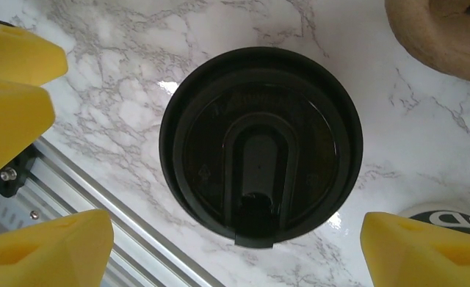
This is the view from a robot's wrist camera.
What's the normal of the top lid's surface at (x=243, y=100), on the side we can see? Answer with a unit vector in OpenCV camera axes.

[-0.14, 0.23, -0.96]

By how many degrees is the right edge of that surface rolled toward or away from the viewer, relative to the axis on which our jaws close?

7 degrees toward the viewer.

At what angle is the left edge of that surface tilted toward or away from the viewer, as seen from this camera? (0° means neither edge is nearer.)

6 degrees away from the viewer.

